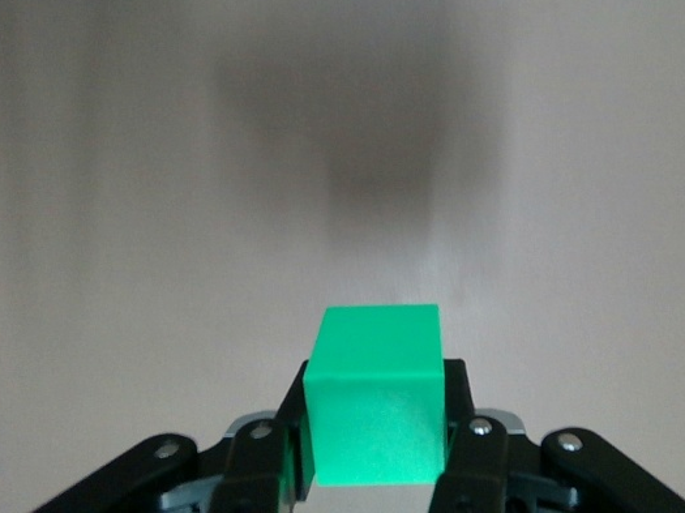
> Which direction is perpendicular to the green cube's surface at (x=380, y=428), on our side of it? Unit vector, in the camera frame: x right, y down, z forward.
x=-0.13, y=0.24, z=-0.96
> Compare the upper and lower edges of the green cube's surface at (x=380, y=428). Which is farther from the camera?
Lower.
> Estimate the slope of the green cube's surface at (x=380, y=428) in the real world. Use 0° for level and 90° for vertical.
2 degrees.
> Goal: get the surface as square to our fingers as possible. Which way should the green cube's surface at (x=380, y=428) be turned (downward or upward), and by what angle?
Turn it up by 1 degree.
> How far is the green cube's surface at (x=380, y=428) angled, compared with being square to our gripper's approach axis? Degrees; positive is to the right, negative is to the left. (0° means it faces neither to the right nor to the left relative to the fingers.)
0
